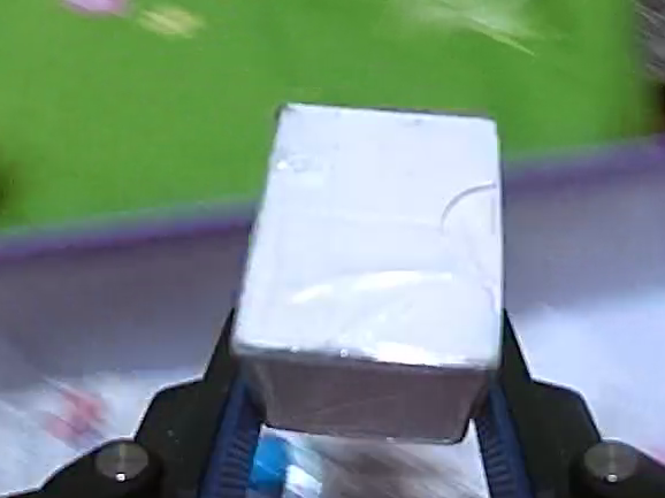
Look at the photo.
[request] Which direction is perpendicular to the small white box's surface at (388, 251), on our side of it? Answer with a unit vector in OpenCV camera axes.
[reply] [-0.02, -0.46, -0.89]
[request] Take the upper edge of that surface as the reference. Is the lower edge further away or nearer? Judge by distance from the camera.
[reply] Nearer.
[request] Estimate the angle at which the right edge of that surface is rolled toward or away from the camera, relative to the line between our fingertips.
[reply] Away by 1 degree.
